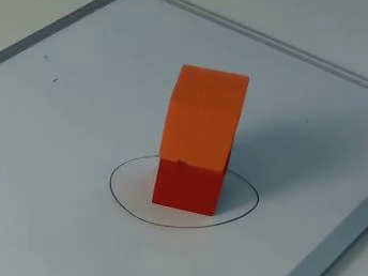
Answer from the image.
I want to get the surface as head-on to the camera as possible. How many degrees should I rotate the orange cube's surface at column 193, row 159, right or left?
turn it right by 13 degrees
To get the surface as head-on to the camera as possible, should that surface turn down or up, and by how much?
turn it up by 38 degrees
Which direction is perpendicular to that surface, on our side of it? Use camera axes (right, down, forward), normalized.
(-0.18, 0.59, -0.79)
